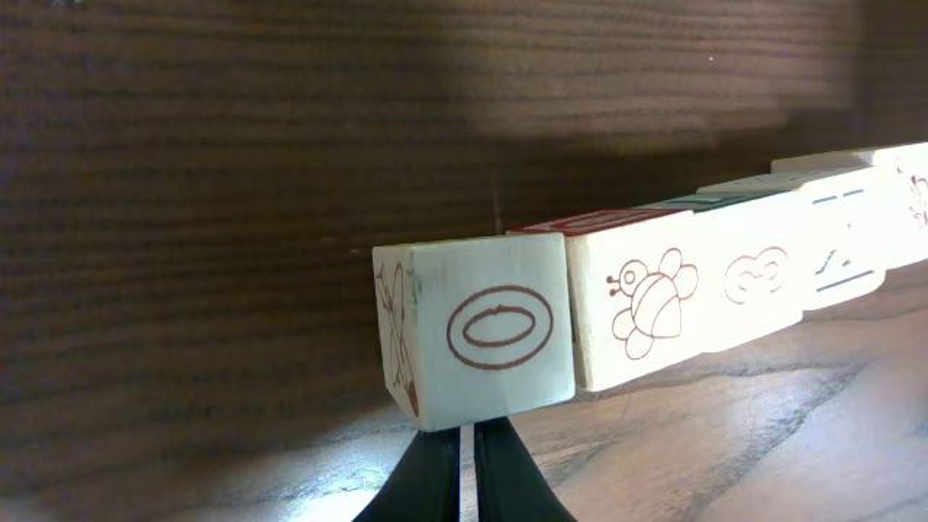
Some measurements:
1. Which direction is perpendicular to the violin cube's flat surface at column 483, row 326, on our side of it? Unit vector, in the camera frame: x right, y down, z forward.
x=0.34, y=0.05, z=-0.94
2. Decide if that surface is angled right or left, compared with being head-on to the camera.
Right.
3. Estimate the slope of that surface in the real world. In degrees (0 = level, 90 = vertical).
2°.
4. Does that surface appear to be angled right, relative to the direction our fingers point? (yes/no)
Yes.
